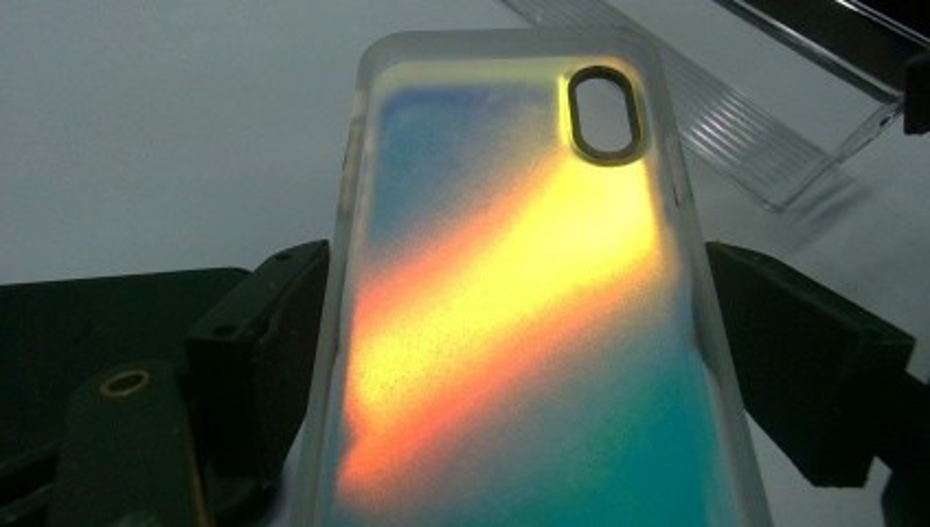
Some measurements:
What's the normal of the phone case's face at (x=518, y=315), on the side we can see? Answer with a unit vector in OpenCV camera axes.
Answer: (-0.07, -0.40, -0.91)
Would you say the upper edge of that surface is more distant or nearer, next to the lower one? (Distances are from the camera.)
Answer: More distant.
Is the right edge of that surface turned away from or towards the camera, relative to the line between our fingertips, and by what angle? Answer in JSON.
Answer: {"direction": "towards", "degrees": 4}
